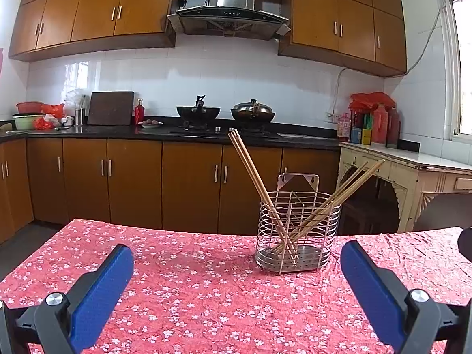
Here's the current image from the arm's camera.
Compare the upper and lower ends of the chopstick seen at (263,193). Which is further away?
the lower end
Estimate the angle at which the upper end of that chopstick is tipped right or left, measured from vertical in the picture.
left by 26 degrees
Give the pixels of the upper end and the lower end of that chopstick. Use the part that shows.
(231,129) and (295,258)
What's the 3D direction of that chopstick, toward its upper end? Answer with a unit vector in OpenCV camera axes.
[-0.45, -0.89, -0.08]
